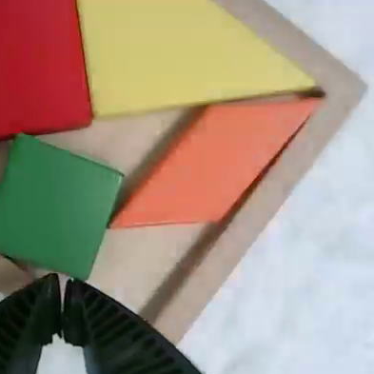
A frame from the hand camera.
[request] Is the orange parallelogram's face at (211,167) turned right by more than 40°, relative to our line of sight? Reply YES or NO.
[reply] NO
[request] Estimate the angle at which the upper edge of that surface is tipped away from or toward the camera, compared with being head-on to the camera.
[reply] 4° away
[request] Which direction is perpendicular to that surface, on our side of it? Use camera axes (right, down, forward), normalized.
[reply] [0.28, -0.03, -0.96]
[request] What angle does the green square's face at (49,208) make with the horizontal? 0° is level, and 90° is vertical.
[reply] 1°
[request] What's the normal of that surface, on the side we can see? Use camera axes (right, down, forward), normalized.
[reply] [0.25, -0.05, -0.97]
